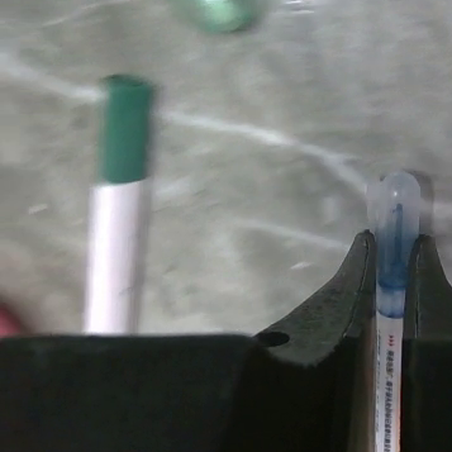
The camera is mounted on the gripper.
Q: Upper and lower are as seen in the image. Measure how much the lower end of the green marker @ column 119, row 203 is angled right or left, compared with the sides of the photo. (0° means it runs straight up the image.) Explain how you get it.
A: Ends: lower column 110, row 334; upper column 129, row 76
Result: left by 4 degrees
